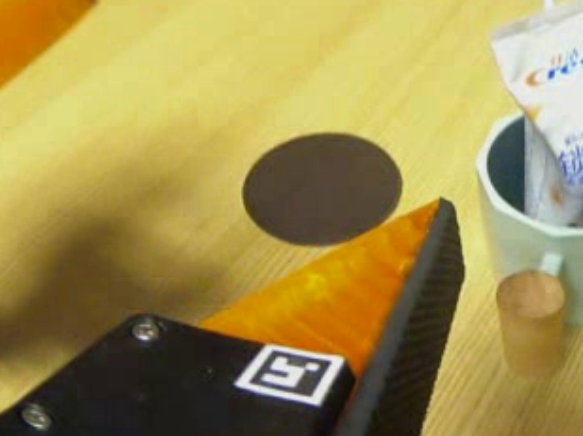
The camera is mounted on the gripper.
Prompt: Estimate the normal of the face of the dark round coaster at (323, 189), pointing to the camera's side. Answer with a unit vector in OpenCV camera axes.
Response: [-0.29, -0.54, -0.79]

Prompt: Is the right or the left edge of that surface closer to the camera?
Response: Right

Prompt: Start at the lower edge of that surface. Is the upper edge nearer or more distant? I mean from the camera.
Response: More distant

